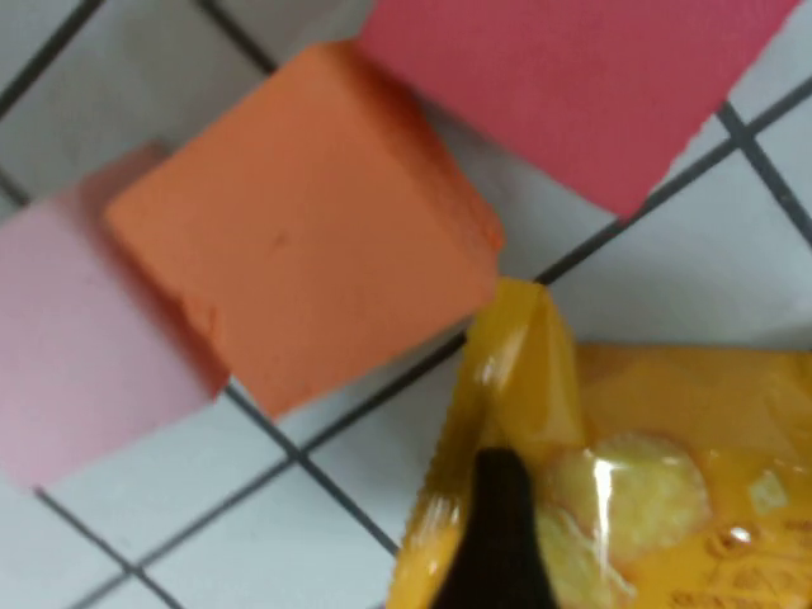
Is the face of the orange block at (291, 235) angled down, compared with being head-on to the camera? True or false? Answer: True.
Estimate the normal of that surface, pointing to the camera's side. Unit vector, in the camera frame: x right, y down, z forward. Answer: (-0.03, 0.33, -0.94)
